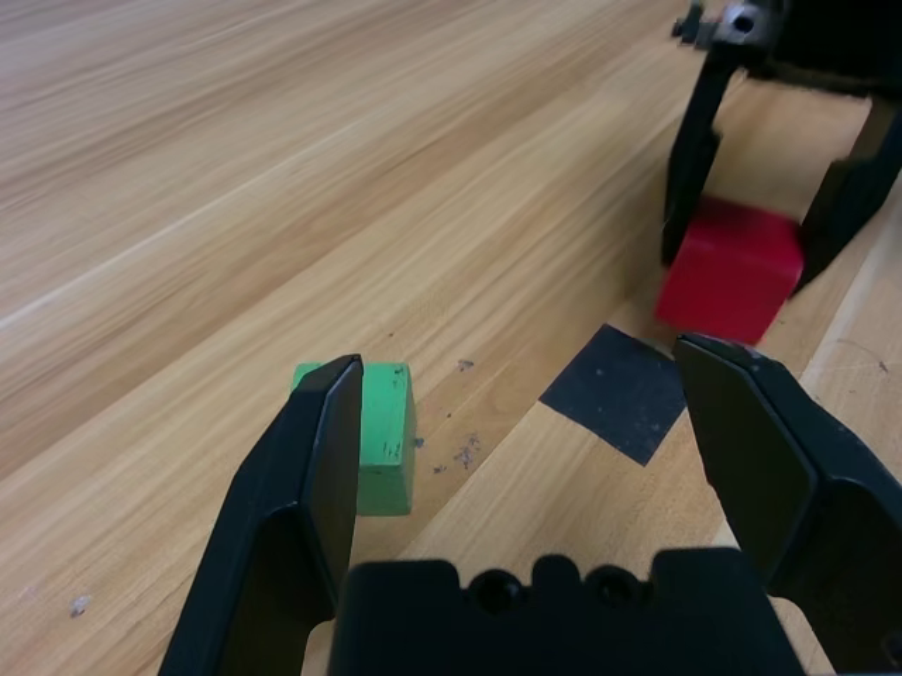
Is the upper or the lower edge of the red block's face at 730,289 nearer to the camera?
the upper edge
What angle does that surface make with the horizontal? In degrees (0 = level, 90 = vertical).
86°
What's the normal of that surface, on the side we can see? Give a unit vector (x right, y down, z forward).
x=-0.43, y=0.65, z=-0.63
